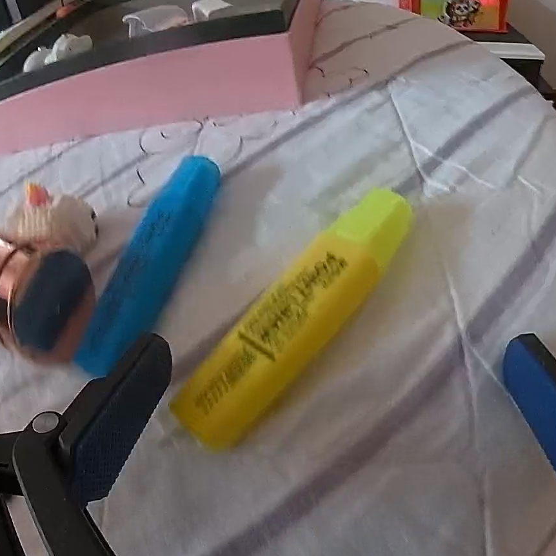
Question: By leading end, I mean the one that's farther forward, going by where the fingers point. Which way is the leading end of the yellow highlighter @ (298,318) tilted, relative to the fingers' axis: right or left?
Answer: Right.

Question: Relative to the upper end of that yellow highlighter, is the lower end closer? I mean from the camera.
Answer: Yes.

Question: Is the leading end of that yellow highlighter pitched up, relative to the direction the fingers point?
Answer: Yes.

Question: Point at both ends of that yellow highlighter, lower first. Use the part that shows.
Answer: (194,438) and (400,195)

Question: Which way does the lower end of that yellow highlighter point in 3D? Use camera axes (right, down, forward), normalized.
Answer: x=-0.65, y=0.71, z=-0.27

